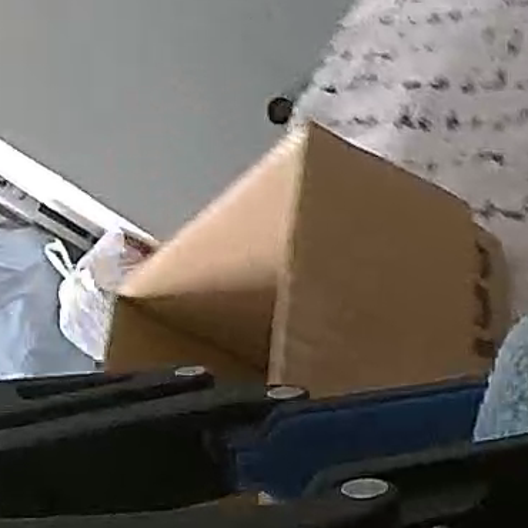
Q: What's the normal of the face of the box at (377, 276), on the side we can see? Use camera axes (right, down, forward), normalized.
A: x=0.49, y=-0.44, z=-0.75
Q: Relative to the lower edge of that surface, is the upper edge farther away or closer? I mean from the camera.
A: farther away
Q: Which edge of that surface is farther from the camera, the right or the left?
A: right
